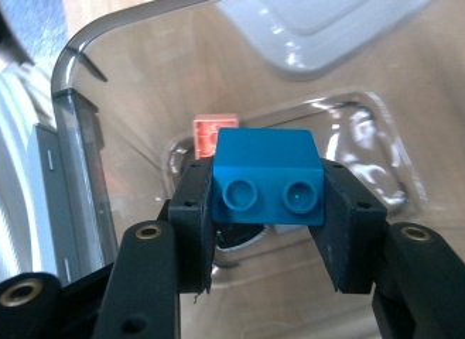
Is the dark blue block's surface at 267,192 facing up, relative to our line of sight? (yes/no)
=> no
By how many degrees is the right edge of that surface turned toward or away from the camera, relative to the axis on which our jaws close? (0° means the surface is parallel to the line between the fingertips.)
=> 4° toward
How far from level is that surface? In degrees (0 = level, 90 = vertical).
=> 22°
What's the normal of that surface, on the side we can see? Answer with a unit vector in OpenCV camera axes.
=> [-0.06, 0.13, -0.99]
